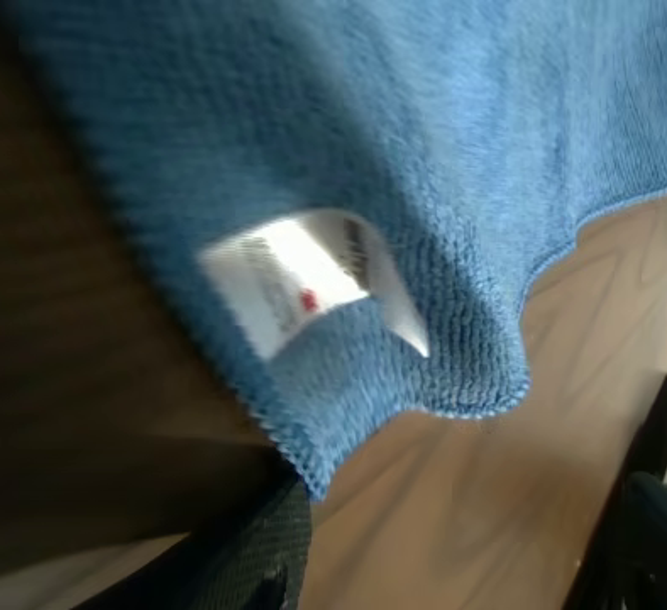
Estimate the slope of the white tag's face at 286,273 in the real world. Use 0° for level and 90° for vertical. 4°.
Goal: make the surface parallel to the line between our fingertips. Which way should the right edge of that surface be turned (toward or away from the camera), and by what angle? Turn it 57° toward the camera.
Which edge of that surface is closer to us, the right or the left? The left edge.
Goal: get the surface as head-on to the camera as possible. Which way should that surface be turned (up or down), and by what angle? Turn it 10° up.
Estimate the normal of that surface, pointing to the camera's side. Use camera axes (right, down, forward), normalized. x=0.70, y=0.17, z=-0.69
